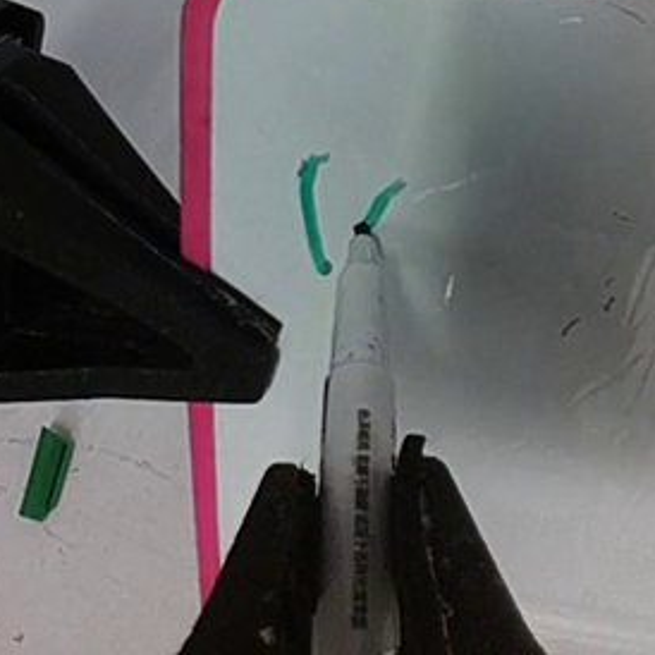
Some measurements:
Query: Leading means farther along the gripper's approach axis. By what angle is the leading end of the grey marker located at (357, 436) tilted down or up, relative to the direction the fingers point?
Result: 3 degrees down
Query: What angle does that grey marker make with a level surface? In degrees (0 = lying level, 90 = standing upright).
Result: 29 degrees
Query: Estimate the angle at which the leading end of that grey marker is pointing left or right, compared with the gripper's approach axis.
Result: 1 degree right
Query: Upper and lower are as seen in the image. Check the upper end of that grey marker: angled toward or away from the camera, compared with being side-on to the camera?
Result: away
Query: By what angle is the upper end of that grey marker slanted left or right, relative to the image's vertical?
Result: 1 degree right
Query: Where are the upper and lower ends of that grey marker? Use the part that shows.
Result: (361, 218) and (353, 654)
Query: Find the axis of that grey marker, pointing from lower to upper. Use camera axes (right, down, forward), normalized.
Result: x=0.04, y=-0.65, z=0.76
